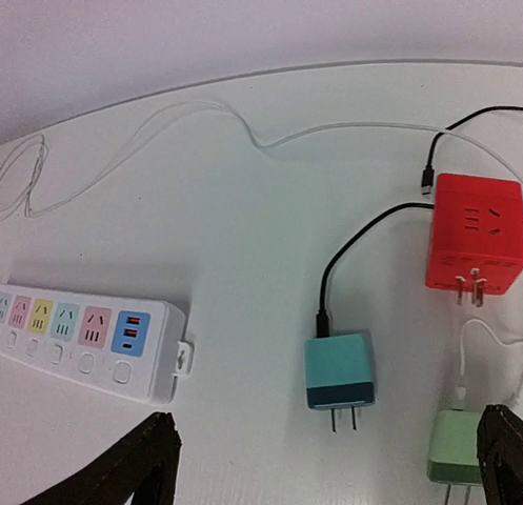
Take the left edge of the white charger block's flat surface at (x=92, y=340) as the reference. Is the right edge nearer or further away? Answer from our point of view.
Nearer.
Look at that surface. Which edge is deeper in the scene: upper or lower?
Upper.
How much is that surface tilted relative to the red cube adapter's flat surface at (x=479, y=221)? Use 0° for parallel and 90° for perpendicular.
1 degree.
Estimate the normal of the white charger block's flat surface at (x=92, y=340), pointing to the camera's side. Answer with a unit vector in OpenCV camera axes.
[-0.31, -0.45, -0.84]
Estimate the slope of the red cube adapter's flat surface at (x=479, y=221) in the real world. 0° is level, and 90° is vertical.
1 degree.
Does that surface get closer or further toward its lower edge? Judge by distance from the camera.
Closer.
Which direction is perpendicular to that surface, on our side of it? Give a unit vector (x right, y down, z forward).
[-0.33, -0.43, -0.84]
